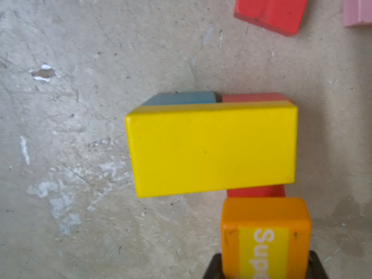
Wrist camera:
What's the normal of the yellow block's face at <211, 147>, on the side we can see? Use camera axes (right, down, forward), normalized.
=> x=-0.09, y=0.29, z=-0.95
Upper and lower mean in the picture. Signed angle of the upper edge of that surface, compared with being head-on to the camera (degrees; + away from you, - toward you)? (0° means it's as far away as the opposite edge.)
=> -19
